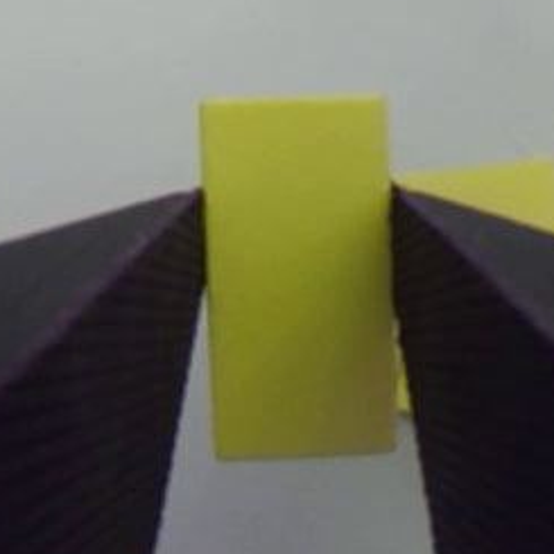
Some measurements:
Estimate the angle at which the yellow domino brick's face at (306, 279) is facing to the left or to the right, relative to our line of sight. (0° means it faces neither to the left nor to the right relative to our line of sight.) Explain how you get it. Normal (right, down, forward): [0.06, 0.17, -0.98]
Result: 5 deg right
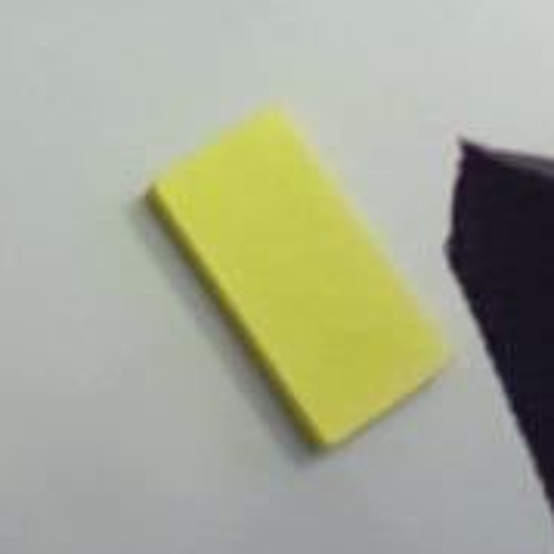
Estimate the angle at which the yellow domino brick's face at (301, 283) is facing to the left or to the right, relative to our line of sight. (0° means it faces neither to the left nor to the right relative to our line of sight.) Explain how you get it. Normal (right, down, forward): [0.16, -0.15, -0.98]
Result: 10 deg right
